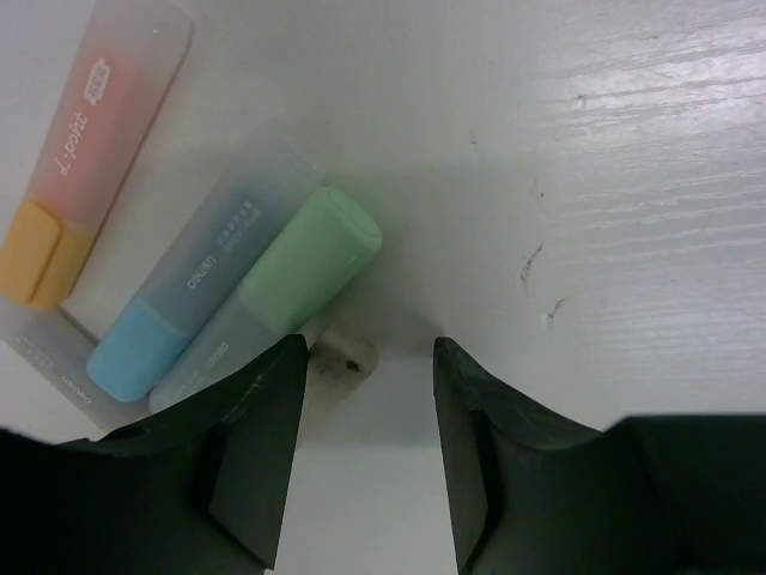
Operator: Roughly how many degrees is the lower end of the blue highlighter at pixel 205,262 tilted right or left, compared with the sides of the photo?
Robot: left by 36°
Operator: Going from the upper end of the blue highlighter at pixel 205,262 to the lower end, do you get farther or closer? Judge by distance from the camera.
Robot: farther
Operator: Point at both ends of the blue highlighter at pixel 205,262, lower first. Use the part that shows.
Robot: 108,395 and 295,142
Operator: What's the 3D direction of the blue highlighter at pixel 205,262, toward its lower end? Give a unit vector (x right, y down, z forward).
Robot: x=-0.65, y=0.67, z=0.36
